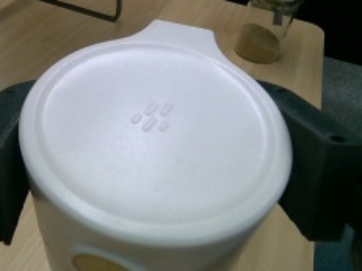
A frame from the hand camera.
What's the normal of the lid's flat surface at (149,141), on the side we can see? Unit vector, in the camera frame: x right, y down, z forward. (0.19, -0.59, -0.79)
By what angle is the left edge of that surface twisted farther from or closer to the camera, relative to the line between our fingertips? 2° closer
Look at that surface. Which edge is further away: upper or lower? upper
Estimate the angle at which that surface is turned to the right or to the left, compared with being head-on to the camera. 9° right
